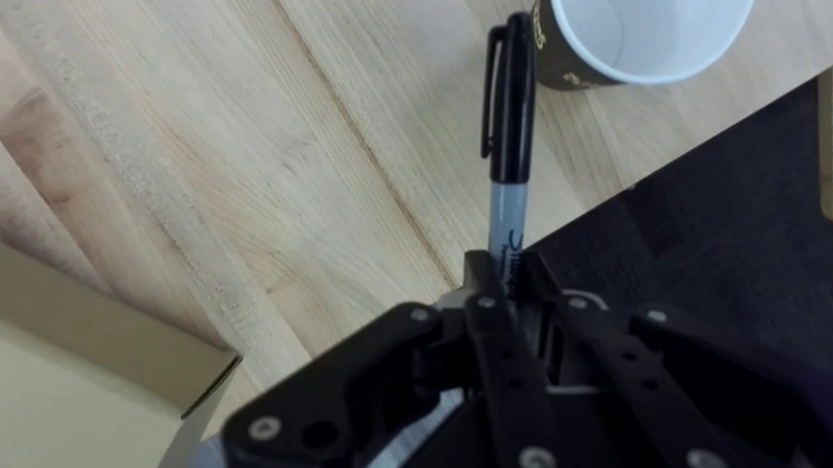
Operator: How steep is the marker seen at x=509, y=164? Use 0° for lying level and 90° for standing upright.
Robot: 11°
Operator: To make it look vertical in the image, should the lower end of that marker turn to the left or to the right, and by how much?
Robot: turn it to the right by 1°
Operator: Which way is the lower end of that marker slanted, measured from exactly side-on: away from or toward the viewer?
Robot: away from the viewer
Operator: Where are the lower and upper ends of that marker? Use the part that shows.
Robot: x=507, y=303 and x=511, y=13
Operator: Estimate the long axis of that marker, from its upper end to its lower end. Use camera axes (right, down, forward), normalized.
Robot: (0.05, 0.94, 0.33)
